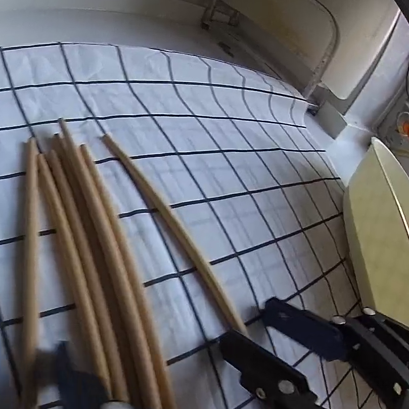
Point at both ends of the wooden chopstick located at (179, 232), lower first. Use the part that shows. (242, 336) and (103, 136)
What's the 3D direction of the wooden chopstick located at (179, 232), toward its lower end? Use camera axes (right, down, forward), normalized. [0.61, 0.77, -0.18]
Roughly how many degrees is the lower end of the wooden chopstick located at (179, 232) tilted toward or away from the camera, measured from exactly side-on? 11° toward
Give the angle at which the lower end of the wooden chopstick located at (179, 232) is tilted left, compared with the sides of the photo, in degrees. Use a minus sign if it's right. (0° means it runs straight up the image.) -35
